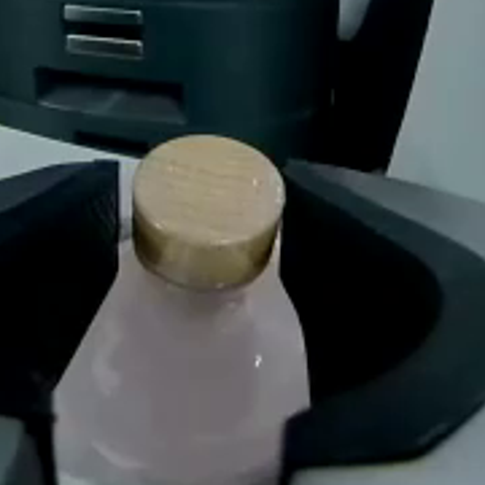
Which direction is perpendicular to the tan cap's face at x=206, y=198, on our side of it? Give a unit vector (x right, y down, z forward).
[0.09, -0.35, -0.93]
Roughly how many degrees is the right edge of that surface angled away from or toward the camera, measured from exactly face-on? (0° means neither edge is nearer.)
Away by 2 degrees
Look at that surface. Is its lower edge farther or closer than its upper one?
Closer
